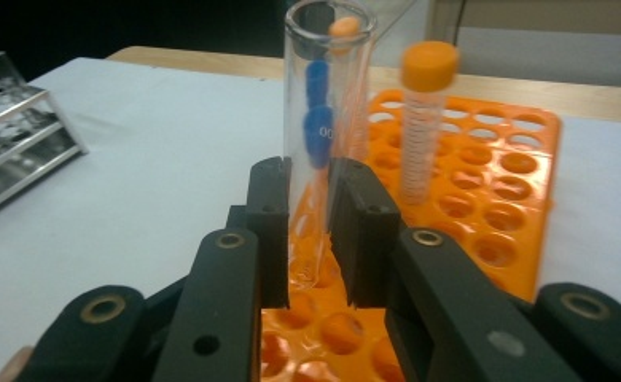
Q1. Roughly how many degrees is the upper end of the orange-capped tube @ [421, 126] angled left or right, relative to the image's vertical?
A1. 7 degrees right.

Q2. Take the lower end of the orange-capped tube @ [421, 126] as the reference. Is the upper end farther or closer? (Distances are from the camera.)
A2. Closer.

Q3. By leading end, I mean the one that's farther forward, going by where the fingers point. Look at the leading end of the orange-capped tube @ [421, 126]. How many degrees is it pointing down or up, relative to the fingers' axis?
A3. 57 degrees down.

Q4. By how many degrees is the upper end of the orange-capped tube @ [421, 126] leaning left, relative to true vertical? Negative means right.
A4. 1

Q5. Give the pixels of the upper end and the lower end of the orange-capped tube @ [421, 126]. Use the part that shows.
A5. [431, 41] and [412, 203]

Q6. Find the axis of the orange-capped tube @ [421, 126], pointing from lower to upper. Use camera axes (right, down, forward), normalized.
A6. (-0.15, -0.63, -0.76)

